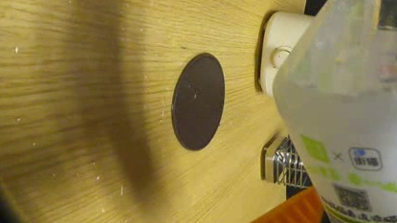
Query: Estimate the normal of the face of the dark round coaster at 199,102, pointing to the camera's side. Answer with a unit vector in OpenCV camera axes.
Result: [0.83, 0.20, -0.53]
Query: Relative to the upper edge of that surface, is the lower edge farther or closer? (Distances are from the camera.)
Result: farther
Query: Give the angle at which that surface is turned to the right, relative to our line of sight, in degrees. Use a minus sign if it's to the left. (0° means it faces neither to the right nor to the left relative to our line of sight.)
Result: 57
